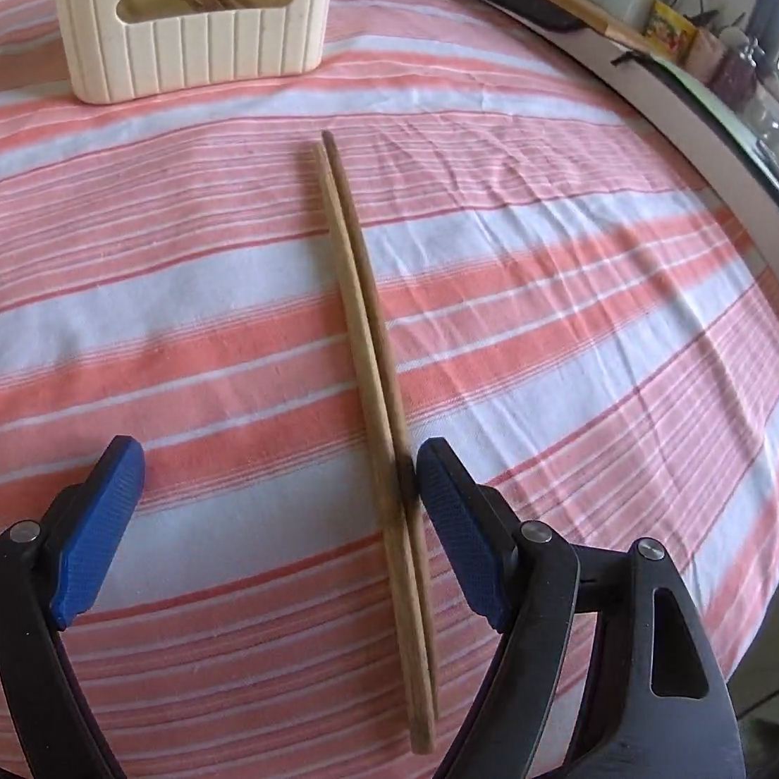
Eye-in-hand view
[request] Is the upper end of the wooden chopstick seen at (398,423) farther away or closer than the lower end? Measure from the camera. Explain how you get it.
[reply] Ends: upper (325,131); lower (435,716)
Axis, lower to upper (right, down, forward): [-0.19, -0.92, 0.34]
Result: Farther away
